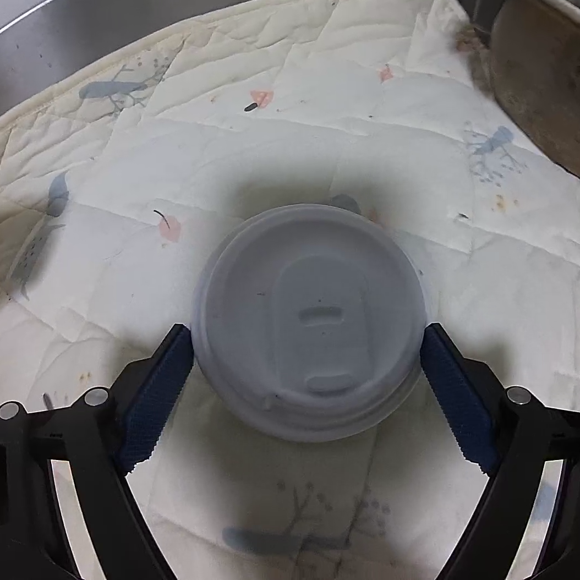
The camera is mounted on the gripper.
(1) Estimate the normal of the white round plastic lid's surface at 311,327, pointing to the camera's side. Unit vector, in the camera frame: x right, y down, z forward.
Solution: (-0.01, -0.26, -0.96)
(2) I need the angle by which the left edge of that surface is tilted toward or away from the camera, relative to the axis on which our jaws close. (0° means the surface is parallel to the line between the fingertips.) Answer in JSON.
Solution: {"direction": "toward", "degrees": 2}
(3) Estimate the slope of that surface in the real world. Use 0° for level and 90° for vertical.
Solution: 9 degrees.
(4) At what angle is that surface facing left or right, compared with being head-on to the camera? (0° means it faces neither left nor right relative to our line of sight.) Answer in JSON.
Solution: {"direction": "right", "degrees": 3}
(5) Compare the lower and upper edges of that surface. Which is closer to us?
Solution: The lower edge.
